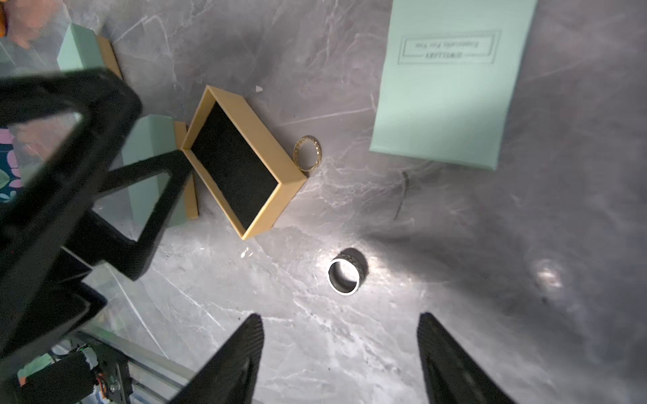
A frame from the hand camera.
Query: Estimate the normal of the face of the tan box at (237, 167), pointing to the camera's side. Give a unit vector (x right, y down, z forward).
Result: [-0.45, 0.16, -0.88]
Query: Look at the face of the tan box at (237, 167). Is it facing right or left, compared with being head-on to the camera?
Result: Left
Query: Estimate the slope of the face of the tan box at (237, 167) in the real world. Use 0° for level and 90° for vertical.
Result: 2 degrees
